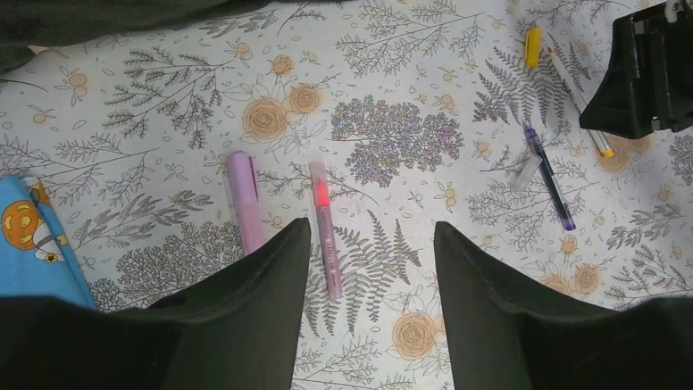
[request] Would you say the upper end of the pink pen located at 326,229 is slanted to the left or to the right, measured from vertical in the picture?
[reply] left
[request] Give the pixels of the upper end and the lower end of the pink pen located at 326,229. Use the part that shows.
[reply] 316,161 and 336,299
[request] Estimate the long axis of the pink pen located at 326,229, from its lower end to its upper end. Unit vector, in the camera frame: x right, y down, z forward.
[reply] (-0.15, -0.98, 0.10)
